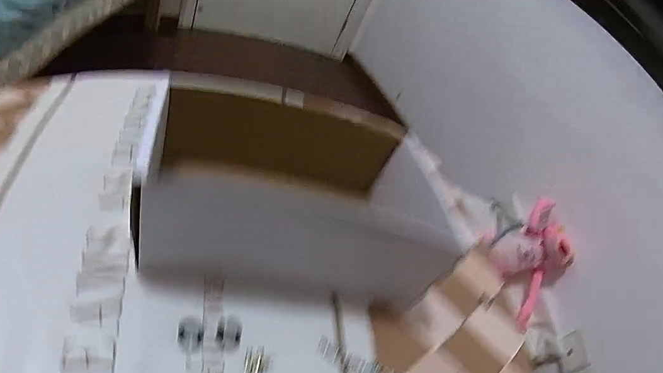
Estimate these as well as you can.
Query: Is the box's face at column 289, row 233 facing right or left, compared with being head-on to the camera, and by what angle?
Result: 7° right
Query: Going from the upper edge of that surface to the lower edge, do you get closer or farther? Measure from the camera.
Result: farther
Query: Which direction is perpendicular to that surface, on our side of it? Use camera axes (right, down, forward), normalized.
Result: (0.15, 0.64, -0.75)
